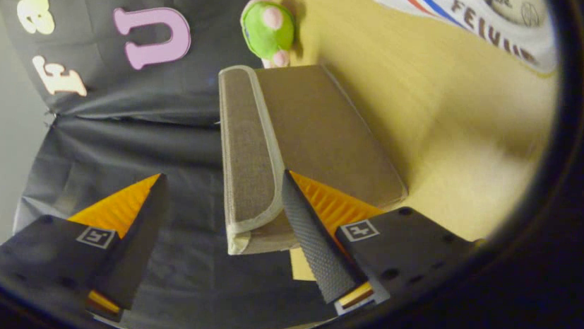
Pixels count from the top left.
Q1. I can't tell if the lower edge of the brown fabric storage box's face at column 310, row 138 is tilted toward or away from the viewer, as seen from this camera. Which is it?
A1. Toward

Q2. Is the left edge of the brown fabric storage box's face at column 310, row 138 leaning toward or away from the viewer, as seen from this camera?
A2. Toward

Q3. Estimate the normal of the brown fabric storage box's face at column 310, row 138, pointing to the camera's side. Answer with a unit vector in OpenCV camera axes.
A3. x=0.23, y=-0.49, z=-0.84

